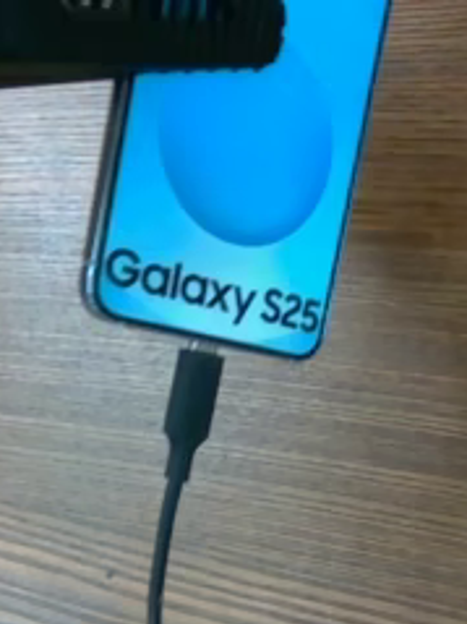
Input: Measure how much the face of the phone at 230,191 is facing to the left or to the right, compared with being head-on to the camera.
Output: right by 31 degrees
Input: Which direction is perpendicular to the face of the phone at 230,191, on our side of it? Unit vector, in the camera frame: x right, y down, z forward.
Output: x=0.52, y=-0.01, z=-0.85
